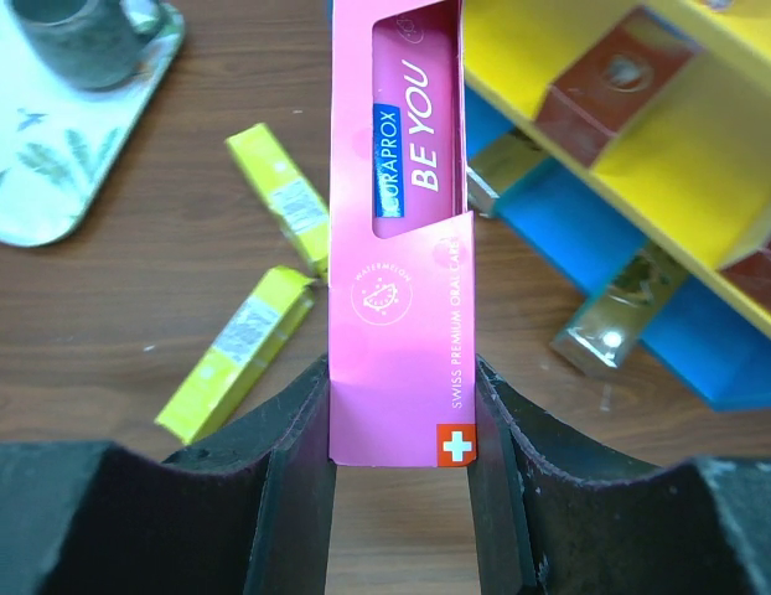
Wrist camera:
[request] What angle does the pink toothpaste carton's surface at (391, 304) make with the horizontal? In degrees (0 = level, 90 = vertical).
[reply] 10 degrees
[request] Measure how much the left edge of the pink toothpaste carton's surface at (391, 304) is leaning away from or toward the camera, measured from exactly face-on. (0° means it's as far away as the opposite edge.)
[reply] away from the camera by 3 degrees
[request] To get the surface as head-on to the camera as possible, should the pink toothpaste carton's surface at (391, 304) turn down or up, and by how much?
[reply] turn it down by 7 degrees
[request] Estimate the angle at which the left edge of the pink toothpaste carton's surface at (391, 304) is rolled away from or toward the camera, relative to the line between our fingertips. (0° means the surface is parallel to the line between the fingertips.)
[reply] away from the camera by 1 degree
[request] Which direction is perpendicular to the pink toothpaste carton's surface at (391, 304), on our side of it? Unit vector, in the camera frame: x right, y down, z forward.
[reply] x=-0.06, y=-0.13, z=-0.99
